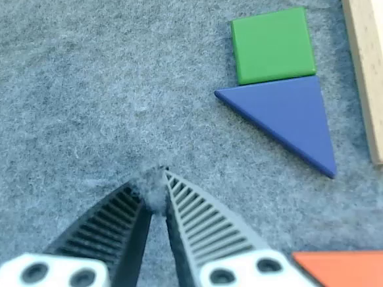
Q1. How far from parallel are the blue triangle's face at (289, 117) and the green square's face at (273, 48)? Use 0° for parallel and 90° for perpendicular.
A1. 0°

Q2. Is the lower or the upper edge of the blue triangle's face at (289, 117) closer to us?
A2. The lower edge

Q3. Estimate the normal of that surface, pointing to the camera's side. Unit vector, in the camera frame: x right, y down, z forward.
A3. (-0.20, -0.15, -0.97)

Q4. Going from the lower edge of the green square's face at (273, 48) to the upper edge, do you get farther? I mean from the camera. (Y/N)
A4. Y

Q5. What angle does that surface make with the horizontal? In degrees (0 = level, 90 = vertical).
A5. 1°

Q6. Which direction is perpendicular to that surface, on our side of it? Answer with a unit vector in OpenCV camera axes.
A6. (-0.20, -0.15, -0.97)

